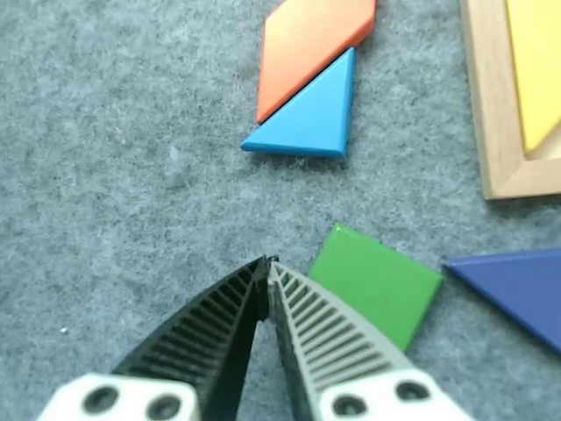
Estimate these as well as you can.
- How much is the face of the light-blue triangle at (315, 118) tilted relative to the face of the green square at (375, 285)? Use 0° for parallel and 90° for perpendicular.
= 2°
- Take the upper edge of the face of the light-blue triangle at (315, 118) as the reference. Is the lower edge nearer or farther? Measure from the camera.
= nearer
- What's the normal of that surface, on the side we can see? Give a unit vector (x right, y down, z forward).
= [-0.19, -0.10, -0.98]
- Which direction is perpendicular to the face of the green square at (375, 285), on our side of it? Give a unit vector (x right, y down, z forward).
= [-0.21, -0.06, -0.98]
